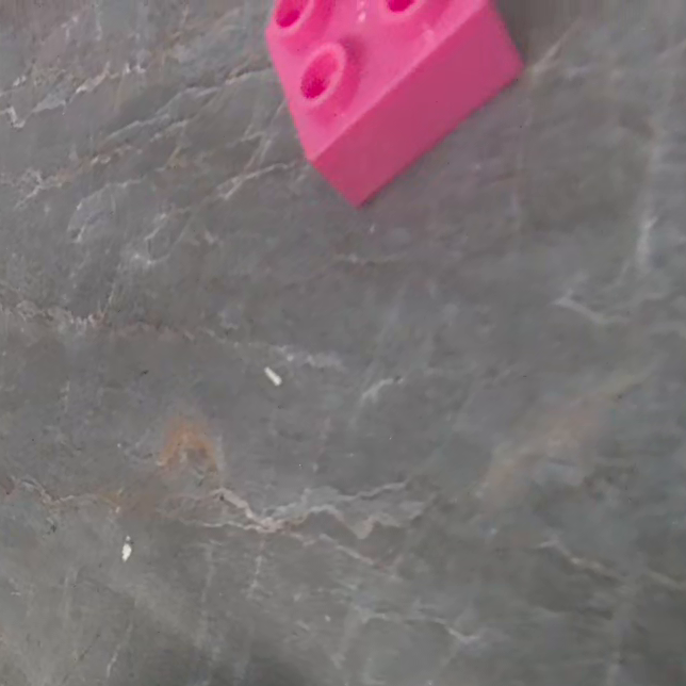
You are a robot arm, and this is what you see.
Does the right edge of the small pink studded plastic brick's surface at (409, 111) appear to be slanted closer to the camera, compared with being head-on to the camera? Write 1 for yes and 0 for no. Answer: 0
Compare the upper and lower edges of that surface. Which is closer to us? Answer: the upper edge
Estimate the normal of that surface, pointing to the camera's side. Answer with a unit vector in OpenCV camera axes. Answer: (0.34, 0.82, -0.47)
